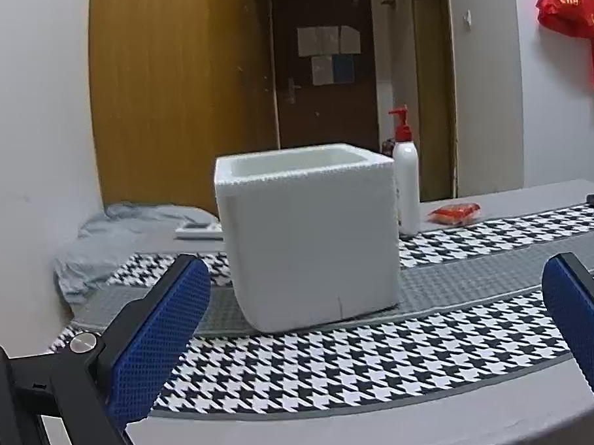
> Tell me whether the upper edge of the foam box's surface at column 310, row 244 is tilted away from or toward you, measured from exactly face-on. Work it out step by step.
Normal (right, down, forward): [0.15, 0.27, -0.95]
Result: Toward.
